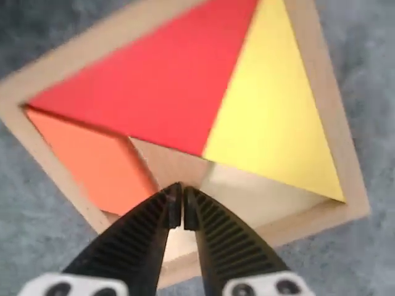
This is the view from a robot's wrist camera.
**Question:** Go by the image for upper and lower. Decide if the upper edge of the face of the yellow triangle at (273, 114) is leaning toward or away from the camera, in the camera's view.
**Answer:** toward

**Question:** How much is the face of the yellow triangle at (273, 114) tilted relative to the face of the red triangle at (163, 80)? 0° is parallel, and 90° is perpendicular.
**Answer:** 1°

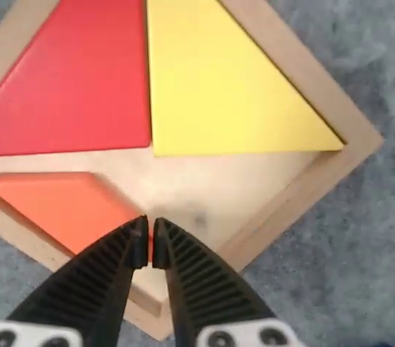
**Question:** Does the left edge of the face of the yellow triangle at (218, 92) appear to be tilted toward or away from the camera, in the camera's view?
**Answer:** toward

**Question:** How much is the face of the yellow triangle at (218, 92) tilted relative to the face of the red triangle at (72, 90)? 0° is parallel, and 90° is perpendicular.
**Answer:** 1°

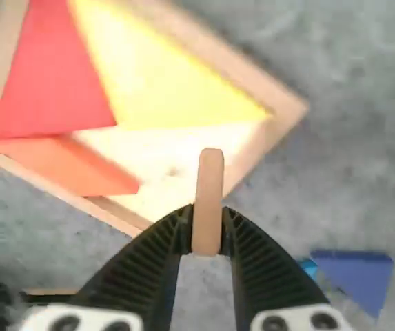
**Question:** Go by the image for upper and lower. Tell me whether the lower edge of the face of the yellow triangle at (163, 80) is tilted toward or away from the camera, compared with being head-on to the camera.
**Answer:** away

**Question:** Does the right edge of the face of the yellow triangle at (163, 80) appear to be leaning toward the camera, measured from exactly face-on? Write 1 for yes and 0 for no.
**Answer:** 1

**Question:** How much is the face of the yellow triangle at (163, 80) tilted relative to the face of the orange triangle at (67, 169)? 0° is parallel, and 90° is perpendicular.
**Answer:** 6°

